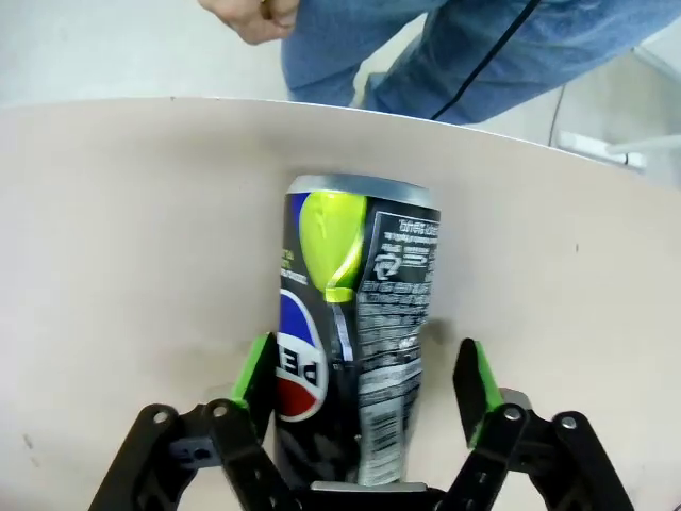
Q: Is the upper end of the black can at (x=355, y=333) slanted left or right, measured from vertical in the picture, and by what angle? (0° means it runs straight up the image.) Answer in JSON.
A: {"direction": "right", "degrees": 4}
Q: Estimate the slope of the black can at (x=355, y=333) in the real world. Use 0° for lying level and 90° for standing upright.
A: 6 degrees
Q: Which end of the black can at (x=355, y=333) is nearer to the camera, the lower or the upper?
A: the upper end
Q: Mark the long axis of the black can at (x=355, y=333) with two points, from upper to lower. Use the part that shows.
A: (x=364, y=175) and (x=344, y=491)
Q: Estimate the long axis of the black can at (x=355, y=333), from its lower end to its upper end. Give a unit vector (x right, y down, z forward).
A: x=0.05, y=-0.99, z=-0.16
